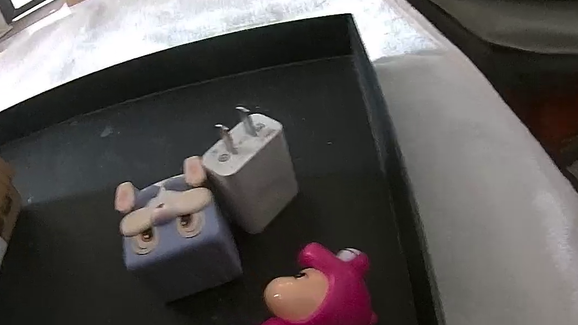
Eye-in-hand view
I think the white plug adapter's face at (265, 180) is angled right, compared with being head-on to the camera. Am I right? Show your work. Normal (right, down, forward): (0.72, 0.37, -0.58)
Result: Yes.
